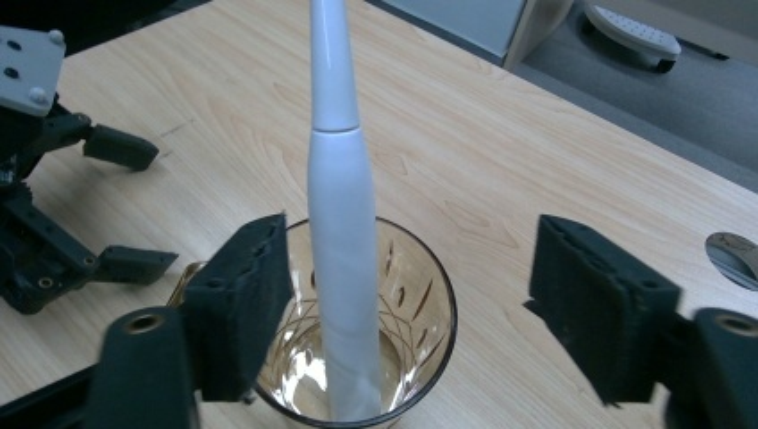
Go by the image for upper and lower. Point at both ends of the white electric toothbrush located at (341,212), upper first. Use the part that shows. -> (323,0) and (359,420)
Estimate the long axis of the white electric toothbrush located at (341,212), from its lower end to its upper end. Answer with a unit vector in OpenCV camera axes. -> x=-0.04, y=-0.93, z=-0.37
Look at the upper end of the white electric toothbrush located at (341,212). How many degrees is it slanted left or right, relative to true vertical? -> left by 7 degrees
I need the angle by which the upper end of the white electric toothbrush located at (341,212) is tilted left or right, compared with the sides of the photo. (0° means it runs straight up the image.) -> left by 5 degrees
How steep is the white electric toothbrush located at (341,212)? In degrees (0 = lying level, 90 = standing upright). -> 56 degrees
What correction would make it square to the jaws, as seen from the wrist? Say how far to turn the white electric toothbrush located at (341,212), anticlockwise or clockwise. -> turn it clockwise by 3 degrees
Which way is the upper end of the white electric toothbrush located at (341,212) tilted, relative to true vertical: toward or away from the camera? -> away from the camera
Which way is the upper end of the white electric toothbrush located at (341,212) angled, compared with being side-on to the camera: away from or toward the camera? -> toward the camera
